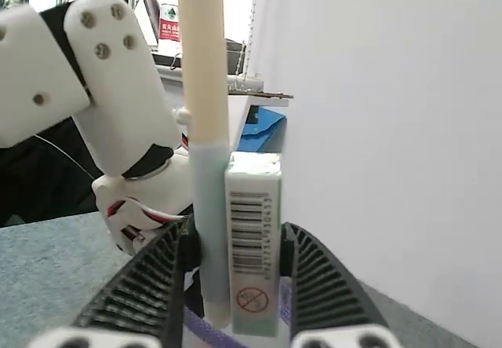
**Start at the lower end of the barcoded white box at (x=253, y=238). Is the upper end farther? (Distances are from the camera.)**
no

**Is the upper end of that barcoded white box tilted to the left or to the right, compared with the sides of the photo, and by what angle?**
left by 1°

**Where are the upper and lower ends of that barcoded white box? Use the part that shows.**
(x=252, y=151) and (x=254, y=336)

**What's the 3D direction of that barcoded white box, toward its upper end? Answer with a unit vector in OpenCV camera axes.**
(-0.01, -0.91, -0.41)

